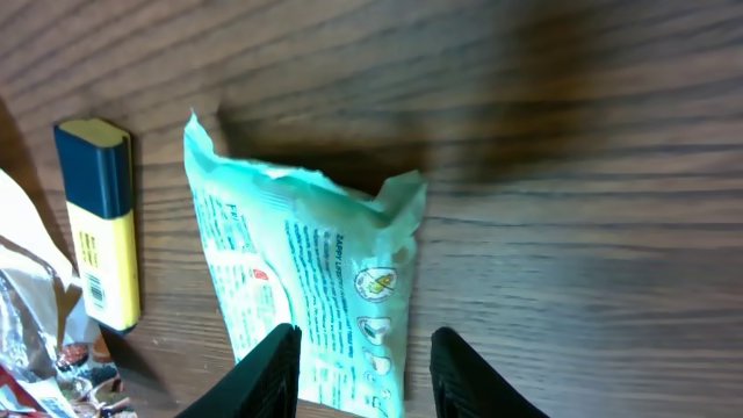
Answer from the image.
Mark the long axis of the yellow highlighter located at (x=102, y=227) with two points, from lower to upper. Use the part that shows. (x=115, y=334) and (x=89, y=118)
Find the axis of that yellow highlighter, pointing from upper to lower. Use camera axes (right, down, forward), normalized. (-0.31, 0.78, 0.55)
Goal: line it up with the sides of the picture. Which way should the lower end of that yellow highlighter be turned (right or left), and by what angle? turn it 7° left
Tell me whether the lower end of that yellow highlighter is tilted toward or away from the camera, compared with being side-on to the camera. away from the camera
